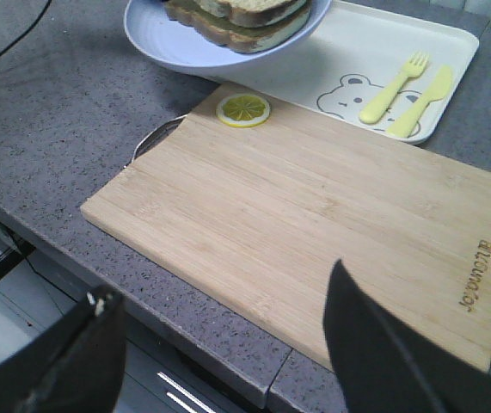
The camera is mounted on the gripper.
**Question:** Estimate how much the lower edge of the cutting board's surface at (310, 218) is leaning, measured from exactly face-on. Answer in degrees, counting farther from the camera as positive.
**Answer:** -40

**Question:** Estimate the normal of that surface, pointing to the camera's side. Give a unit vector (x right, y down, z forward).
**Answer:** x=0.02, y=-0.65, z=-0.76

